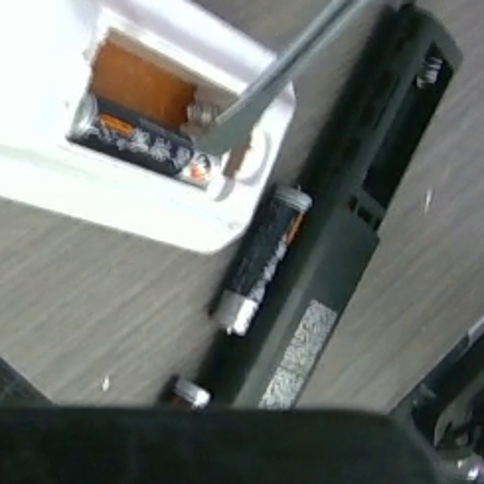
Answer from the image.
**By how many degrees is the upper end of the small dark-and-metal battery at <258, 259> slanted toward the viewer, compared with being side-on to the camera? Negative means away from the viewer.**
-3

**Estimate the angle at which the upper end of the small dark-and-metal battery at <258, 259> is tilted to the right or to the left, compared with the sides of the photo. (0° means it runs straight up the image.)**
Right by 26°

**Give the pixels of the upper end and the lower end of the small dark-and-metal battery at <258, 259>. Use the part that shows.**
<293, 187> and <224, 329>

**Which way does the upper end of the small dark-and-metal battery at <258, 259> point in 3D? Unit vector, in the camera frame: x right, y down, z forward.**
x=0.42, y=-0.91, z=0.06

